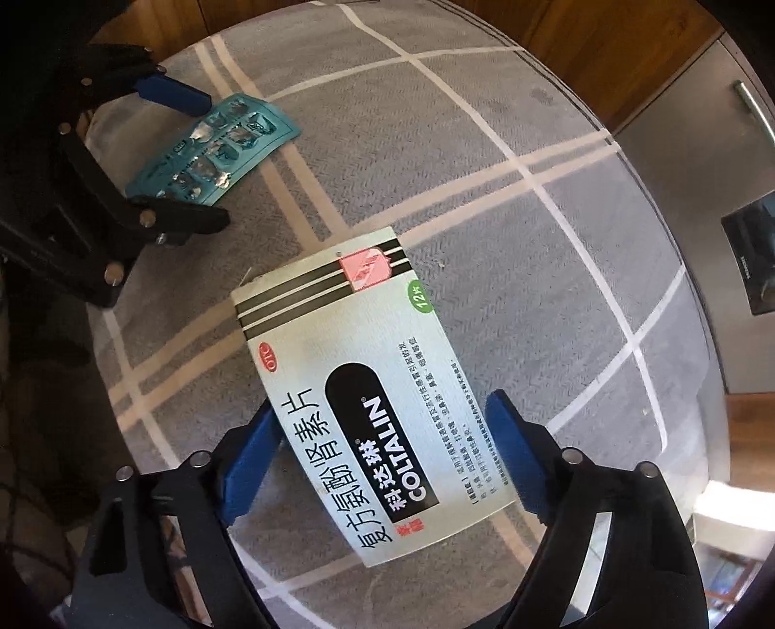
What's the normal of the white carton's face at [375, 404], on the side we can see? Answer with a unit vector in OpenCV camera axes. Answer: (0.11, -0.19, -0.98)
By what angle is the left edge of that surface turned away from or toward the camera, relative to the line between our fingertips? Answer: 6° toward
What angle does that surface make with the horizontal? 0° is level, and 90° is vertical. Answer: 2°
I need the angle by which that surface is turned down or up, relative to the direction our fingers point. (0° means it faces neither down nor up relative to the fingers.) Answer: 25° up
